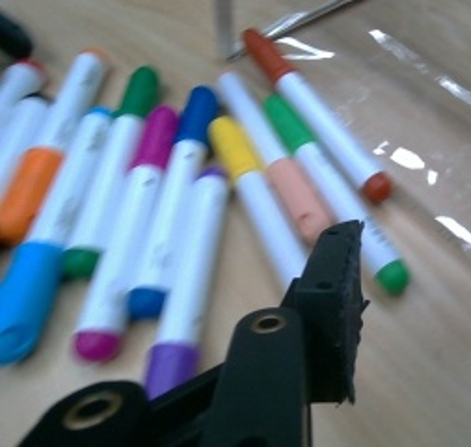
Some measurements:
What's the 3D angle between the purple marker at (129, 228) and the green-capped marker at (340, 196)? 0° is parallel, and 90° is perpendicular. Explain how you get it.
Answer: Ends: lower (89, 360); upper (166, 106)
Axis, upper to lower (right, down, forward): x=-0.10, y=0.83, z=-0.56
Other ends: upper (268, 97); lower (407, 288)
Other axis, lower to upper: x=-0.39, y=-0.74, z=0.55
Result: 29 degrees
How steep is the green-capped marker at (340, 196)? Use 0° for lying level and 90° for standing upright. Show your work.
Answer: Ends: upper (268, 97); lower (407, 288)
Axis, lower to upper (right, down, forward): x=-0.39, y=-0.74, z=0.55
Up: x=-0.24, y=-0.57, z=-0.79
Result: 4 degrees
